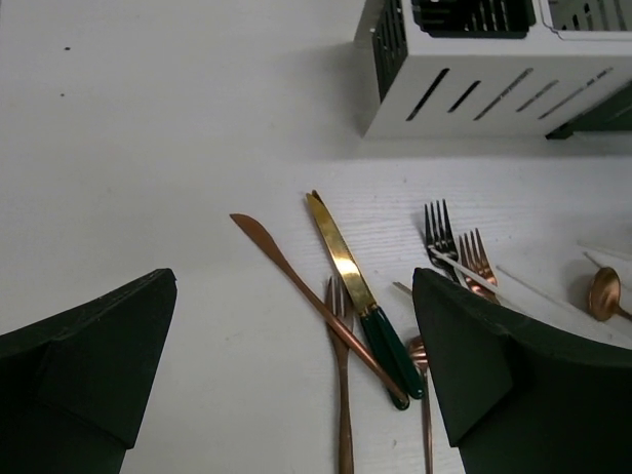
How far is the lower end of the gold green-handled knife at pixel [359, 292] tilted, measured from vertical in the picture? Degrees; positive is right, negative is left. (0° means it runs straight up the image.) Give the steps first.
Ends: lower [413, 401]; upper [309, 193]
Result: 26
